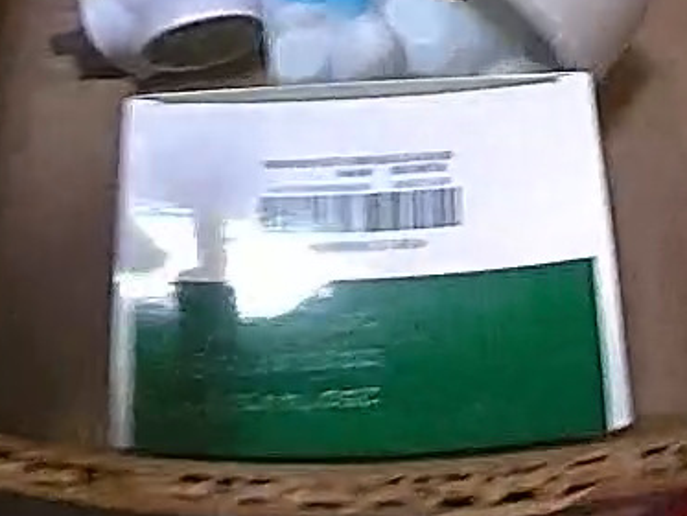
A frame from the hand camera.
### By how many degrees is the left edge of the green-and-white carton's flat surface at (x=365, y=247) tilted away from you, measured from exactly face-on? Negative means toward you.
1

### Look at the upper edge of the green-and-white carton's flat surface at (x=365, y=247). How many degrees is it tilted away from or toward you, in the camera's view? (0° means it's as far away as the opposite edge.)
away by 7°

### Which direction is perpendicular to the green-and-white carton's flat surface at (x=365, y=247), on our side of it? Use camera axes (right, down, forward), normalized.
x=-0.04, y=-0.11, z=-0.99

